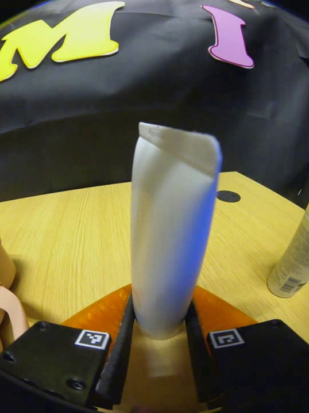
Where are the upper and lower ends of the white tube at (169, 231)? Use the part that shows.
(177, 123) and (160, 339)
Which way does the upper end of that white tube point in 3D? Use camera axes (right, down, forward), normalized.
[0.03, -0.95, -0.31]
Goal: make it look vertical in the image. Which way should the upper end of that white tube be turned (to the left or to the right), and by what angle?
Turn it 4° left
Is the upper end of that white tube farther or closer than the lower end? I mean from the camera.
Closer
